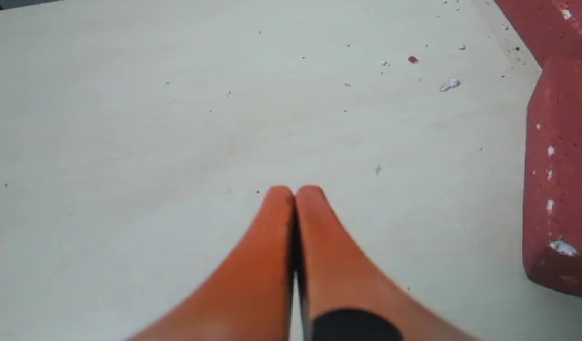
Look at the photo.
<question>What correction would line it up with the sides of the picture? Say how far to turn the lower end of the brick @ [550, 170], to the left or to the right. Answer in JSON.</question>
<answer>{"turn": "none", "degrees": 0}</answer>
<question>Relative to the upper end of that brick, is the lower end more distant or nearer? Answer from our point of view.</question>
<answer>nearer</answer>
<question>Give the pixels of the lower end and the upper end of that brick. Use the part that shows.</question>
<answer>[549, 289] and [550, 56]</answer>
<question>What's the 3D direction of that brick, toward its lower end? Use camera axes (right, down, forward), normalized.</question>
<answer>x=-0.31, y=0.85, z=-0.42</answer>
